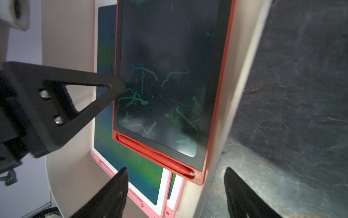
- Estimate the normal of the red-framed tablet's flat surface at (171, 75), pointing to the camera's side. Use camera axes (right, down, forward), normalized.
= [-0.51, 0.09, -0.86]
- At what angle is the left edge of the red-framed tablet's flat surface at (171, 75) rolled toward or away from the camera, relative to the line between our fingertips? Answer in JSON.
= {"direction": "away", "degrees": 30}
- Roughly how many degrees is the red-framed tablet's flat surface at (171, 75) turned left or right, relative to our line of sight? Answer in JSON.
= {"direction": "left", "degrees": 32}
